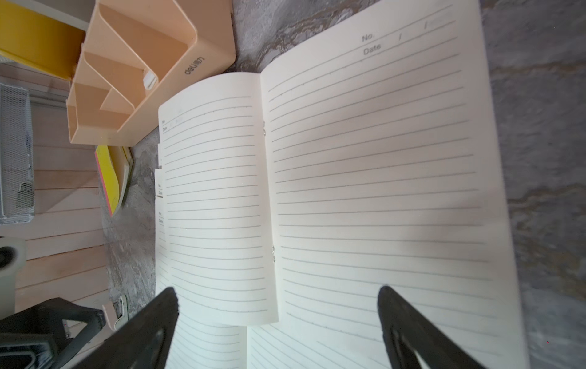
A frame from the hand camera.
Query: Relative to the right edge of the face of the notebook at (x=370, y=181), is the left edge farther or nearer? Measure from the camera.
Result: Farther.
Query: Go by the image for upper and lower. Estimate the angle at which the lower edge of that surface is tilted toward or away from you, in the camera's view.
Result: 1 degree away.
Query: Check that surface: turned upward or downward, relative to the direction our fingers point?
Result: Up.
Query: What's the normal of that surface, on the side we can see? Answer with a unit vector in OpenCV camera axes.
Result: x=-0.56, y=0.03, z=-0.83
